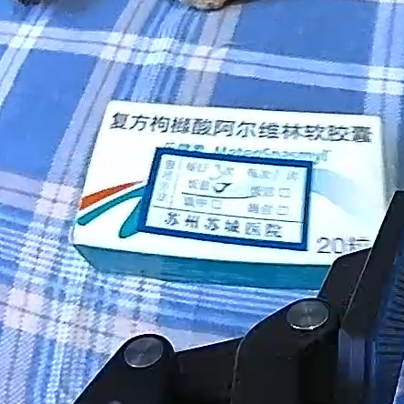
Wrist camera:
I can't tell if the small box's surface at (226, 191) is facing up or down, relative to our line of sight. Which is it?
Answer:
up
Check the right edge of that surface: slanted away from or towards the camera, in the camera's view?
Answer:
towards
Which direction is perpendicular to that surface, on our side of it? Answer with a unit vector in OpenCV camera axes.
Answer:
x=-0.18, y=-0.47, z=-0.87
